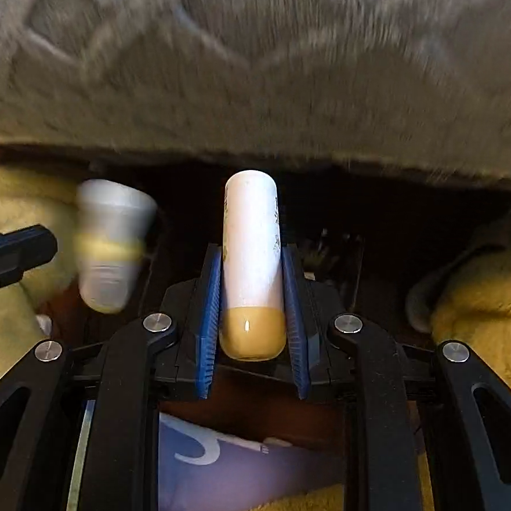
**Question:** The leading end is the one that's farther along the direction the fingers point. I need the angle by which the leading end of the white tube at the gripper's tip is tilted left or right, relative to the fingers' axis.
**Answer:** 2 degrees left

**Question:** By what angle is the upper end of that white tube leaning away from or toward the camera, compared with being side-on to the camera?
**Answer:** 25 degrees away from the camera

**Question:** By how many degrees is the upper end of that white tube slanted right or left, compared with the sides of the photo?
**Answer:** 2 degrees left

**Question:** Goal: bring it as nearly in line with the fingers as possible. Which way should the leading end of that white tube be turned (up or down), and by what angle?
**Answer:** Turn it 36 degrees down

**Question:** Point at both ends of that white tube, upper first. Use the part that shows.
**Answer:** 250,170 and 256,361

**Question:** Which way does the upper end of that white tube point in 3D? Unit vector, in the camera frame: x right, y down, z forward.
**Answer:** x=-0.03, y=-0.91, z=0.42

